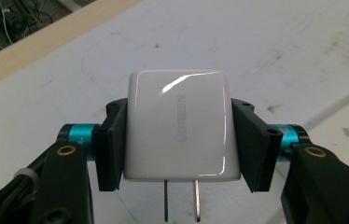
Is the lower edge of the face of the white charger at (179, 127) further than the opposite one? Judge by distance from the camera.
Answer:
no
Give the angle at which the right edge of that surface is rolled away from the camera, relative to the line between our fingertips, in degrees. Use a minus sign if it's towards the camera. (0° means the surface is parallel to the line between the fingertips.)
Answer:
-3
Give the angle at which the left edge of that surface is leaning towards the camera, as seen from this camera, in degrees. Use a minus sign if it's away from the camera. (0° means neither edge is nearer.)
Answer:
3
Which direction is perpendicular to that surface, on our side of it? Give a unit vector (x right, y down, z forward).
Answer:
[0.02, -0.33, -0.95]
